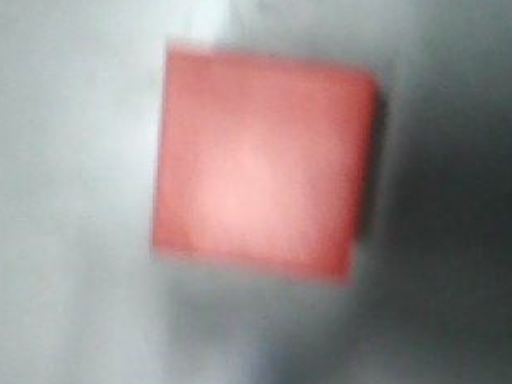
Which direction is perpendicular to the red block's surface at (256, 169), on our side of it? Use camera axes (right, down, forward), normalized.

(-0.19, 0.11, -0.98)

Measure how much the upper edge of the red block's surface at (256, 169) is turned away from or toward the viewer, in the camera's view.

Toward by 5°

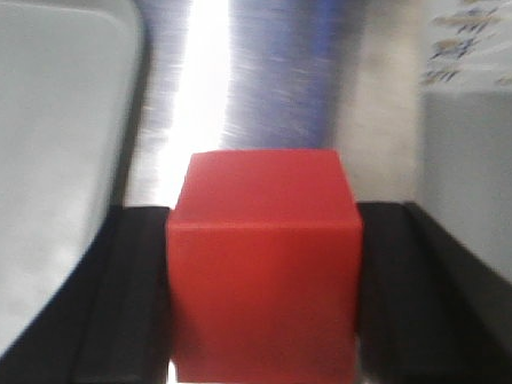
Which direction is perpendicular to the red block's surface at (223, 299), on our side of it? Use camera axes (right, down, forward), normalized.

(0.05, 0.47, -0.88)

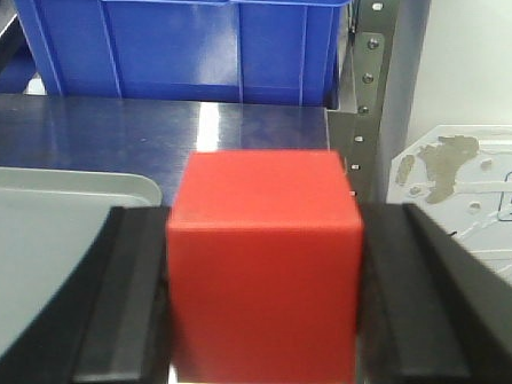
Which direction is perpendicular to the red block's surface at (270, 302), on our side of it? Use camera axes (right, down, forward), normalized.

(0.08, 0.56, -0.83)

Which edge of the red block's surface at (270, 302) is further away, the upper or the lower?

Lower

